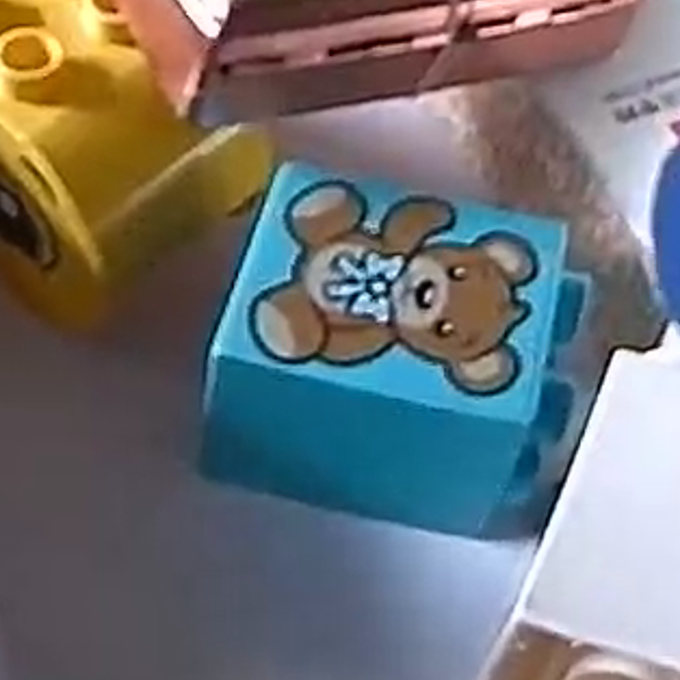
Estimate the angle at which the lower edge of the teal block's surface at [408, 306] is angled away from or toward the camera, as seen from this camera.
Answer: 35 deg toward.
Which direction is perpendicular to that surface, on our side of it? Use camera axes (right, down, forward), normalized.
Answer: x=0.12, y=-0.55, z=-0.83
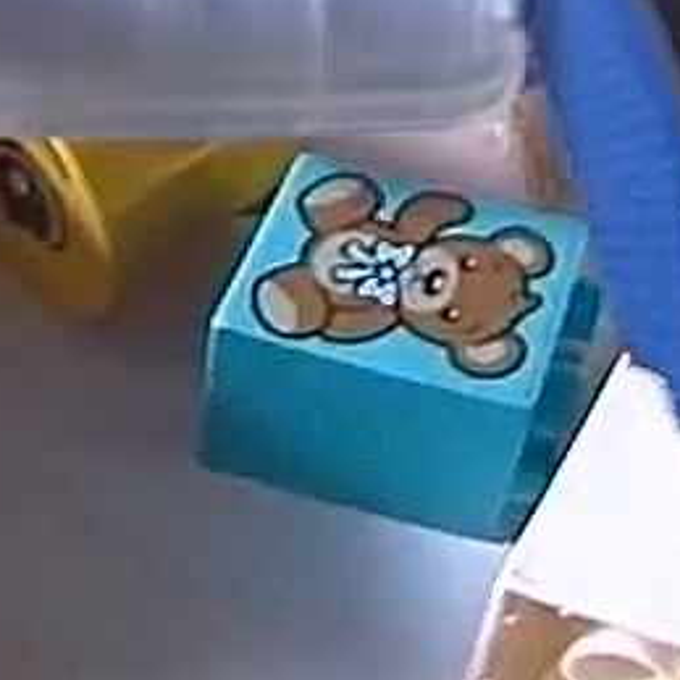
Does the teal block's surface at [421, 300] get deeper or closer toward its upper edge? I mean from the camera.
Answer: Deeper.
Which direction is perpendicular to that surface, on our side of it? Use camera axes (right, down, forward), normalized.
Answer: x=0.10, y=-0.60, z=-0.79
